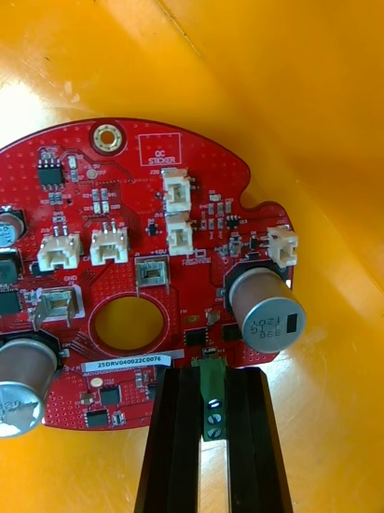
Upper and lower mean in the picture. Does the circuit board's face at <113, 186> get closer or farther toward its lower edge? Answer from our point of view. Farther.
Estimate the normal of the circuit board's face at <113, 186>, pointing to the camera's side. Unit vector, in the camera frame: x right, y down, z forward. [0.16, 0.40, -0.90]
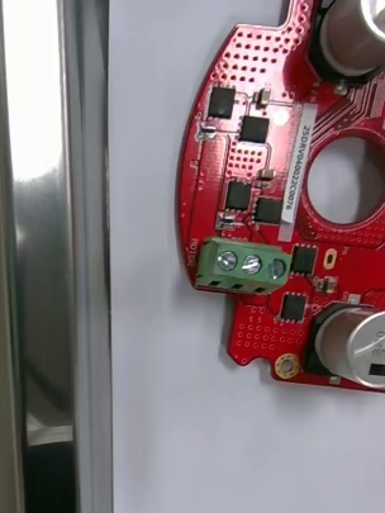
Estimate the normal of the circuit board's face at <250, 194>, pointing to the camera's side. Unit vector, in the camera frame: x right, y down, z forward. [0.30, -0.05, -0.95]
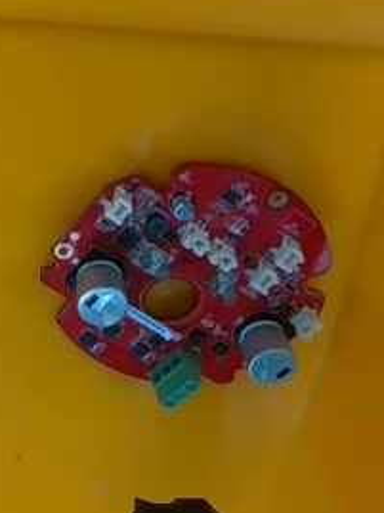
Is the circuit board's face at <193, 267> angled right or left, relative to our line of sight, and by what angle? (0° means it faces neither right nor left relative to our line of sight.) 13 degrees right.
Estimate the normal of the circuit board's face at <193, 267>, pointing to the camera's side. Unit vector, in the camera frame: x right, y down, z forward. [0.19, 0.59, -0.79]
